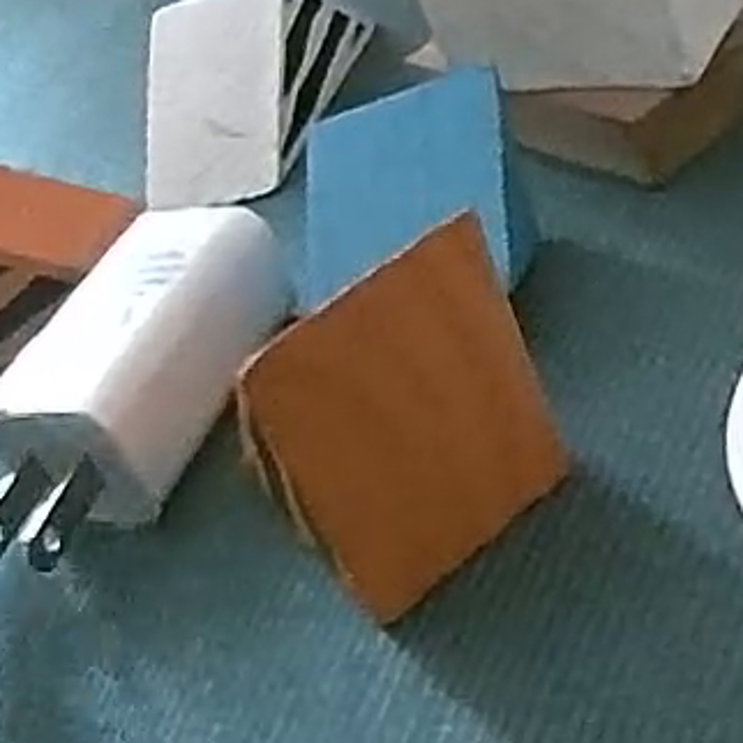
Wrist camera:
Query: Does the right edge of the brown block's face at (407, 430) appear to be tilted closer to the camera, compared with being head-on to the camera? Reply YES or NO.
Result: NO
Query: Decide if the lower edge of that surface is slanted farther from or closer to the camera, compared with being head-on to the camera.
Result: Farther from the camera.
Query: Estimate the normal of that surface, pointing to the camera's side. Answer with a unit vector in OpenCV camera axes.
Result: (0.35, 0.27, -0.89)
